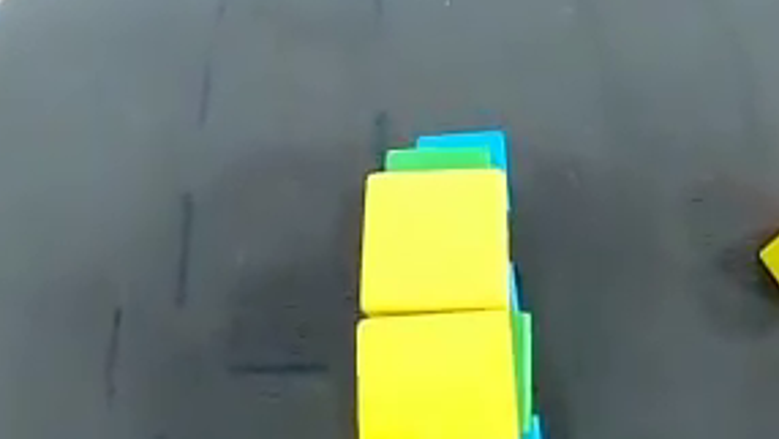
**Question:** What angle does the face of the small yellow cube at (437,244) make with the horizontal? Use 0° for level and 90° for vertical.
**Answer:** 0 deg

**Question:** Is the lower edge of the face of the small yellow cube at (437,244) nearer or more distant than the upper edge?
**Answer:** nearer

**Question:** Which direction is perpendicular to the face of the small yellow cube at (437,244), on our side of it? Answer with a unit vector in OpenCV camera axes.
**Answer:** [-0.17, -0.39, -0.91]

